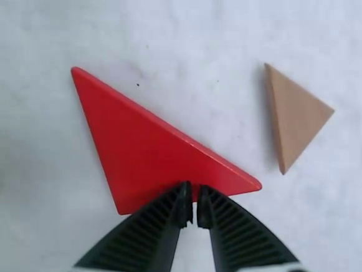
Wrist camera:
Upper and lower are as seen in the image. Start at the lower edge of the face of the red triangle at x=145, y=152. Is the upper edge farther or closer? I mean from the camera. Closer.
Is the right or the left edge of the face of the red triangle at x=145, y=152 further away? Left.
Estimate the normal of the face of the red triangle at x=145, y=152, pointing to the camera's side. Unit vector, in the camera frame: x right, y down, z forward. (-0.12, 0.26, -0.96)
